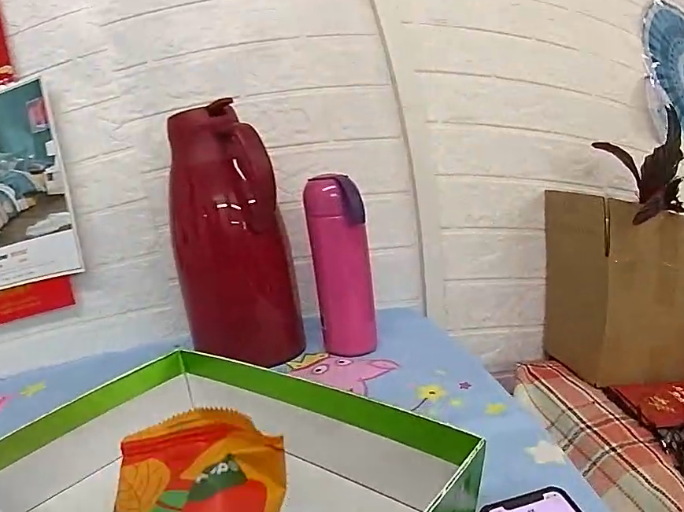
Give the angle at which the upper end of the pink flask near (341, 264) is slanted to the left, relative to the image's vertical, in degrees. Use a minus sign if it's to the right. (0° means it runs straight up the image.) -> 6
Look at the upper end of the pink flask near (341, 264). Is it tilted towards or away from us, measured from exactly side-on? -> Towards us.
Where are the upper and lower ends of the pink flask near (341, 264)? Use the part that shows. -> (330, 173) and (348, 356)
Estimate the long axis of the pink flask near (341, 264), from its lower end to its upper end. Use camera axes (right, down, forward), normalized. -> [-0.07, -0.97, -0.23]
